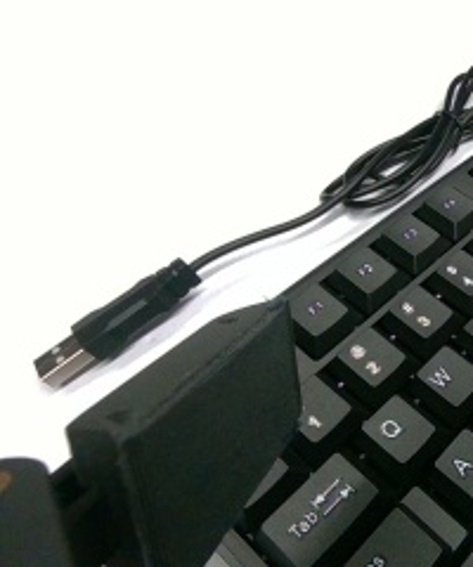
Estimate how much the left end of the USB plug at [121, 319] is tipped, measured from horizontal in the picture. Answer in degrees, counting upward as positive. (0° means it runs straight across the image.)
-37
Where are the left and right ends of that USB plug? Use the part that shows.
[41, 379] and [190, 268]
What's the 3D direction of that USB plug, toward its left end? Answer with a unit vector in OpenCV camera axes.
x=-0.74, y=0.66, z=-0.13
